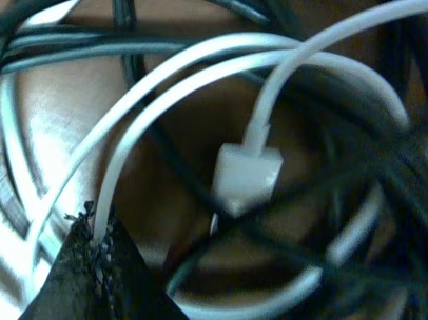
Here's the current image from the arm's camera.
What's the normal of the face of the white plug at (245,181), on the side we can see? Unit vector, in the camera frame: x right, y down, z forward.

x=0.13, y=0.29, z=-0.95

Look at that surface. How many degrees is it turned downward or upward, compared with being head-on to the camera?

20° down

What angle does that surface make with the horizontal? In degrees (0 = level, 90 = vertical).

6°

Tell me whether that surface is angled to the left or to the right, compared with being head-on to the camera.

right

